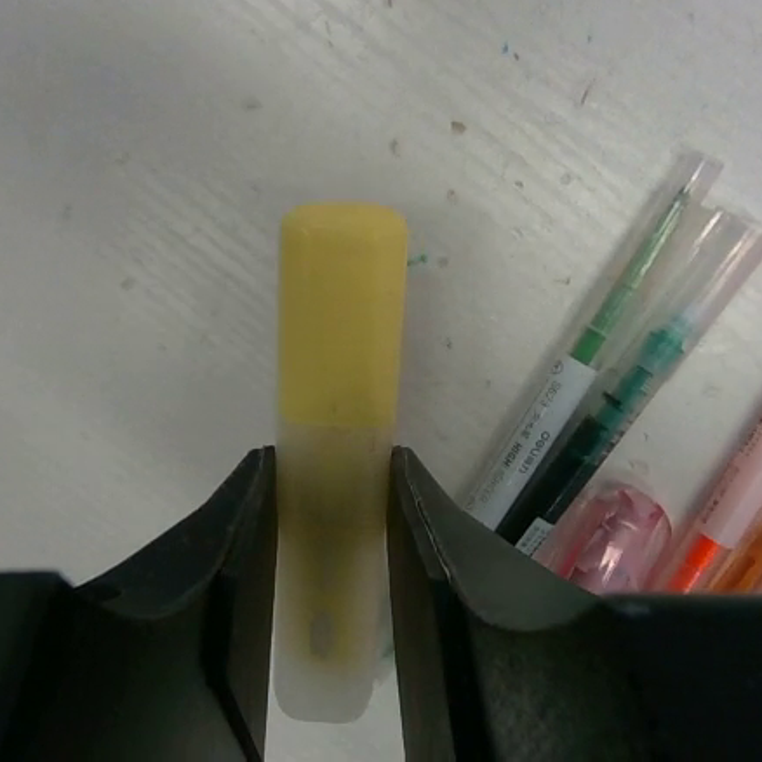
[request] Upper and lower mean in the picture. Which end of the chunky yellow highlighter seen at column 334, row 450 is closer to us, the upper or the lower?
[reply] Upper
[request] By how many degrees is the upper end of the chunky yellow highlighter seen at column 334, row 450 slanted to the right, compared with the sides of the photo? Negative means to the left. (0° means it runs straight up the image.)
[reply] 2
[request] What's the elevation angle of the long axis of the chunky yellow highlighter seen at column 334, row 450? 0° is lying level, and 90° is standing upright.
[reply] 3 degrees
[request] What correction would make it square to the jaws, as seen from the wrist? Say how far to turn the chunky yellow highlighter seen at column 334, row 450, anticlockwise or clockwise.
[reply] Turn it anticlockwise by 2 degrees
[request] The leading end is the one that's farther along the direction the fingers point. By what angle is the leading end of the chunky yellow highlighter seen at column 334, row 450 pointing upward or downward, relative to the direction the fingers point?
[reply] Up by 54 degrees
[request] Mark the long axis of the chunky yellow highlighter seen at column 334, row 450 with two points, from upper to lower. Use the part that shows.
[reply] column 343, row 202 and column 325, row 721
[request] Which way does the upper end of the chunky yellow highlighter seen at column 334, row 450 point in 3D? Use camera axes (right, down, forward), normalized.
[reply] [0.05, -0.96, -0.28]
